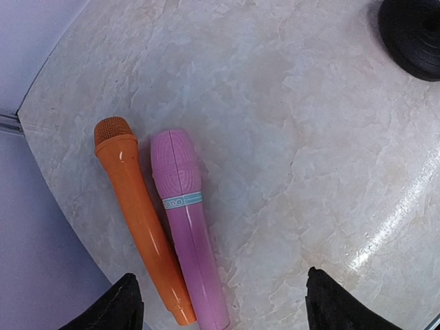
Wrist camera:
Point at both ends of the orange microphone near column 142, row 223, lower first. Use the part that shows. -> column 188, row 324 and column 109, row 117
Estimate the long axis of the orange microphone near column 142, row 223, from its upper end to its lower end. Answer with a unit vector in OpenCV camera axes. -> (0.37, 0.92, -0.13)
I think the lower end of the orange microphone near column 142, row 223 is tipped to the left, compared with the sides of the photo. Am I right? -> No
